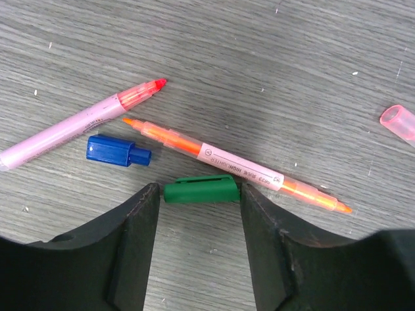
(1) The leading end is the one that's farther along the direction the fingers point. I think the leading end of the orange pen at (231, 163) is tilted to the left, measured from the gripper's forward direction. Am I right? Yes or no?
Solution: Yes.
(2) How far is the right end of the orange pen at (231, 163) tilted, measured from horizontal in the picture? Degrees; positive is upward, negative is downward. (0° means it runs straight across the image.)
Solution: -22
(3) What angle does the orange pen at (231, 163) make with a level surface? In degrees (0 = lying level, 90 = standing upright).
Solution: 0°.
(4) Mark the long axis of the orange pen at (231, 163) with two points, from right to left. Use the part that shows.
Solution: (351, 212) and (123, 118)
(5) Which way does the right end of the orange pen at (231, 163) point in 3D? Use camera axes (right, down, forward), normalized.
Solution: x=0.92, y=0.38, z=0.07
